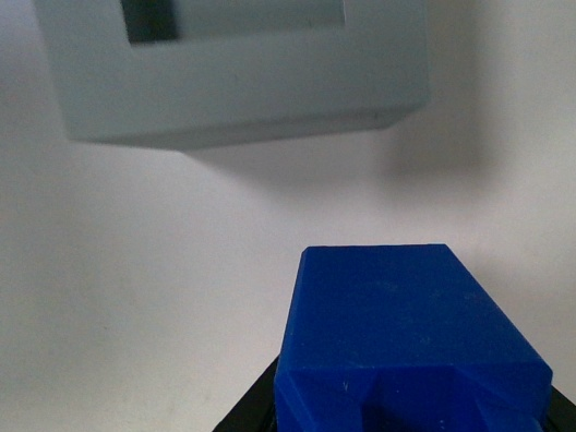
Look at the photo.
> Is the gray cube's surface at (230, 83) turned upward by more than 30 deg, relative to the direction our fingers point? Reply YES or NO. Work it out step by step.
Normal (right, down, forward): (-0.04, 0.07, -1.00)
Fingers: (0.13, -0.40, 0.91)
Result: NO
